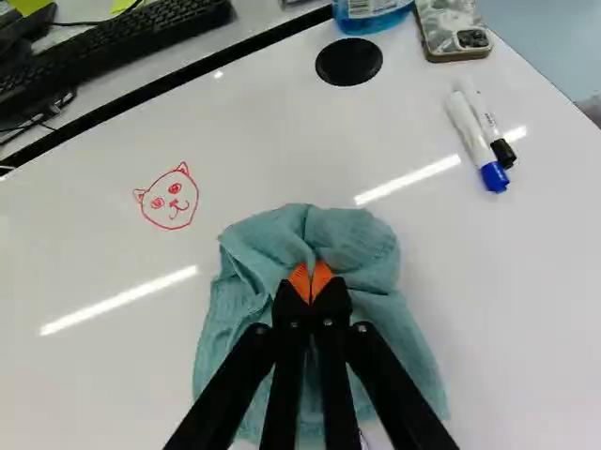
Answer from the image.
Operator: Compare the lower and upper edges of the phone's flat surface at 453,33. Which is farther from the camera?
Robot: upper
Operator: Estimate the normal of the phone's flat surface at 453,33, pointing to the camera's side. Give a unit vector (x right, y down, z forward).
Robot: (-0.17, -0.33, -0.93)
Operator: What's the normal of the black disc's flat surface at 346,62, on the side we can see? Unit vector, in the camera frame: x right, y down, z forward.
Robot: (-0.17, -0.32, -0.93)
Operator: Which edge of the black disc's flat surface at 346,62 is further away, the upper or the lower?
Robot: upper
